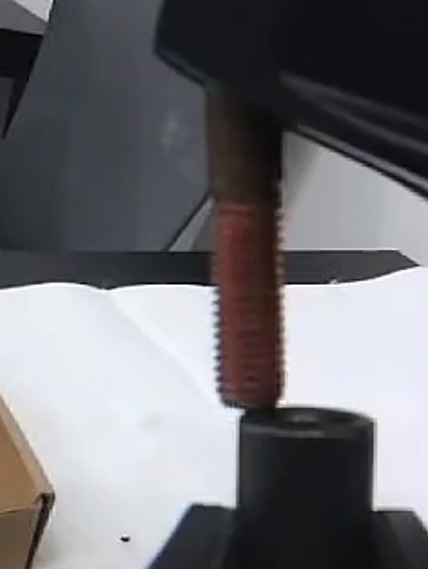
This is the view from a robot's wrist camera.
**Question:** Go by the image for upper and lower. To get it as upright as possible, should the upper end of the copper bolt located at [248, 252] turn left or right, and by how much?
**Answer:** Turn it 19 deg right.

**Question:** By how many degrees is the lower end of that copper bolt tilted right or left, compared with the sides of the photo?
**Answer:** 1 deg right.

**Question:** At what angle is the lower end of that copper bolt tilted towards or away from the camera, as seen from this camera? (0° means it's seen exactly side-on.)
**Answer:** 3 deg away from the camera.

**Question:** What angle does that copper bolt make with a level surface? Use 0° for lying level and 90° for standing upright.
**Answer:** 65 deg.

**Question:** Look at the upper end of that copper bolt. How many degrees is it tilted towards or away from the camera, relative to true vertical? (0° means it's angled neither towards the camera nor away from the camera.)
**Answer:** 18 deg away from the camera.

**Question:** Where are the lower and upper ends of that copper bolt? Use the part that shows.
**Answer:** [251, 408] and [245, 90]

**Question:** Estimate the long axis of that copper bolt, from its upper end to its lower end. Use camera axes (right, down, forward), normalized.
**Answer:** [0.02, 1.00, 0.08]

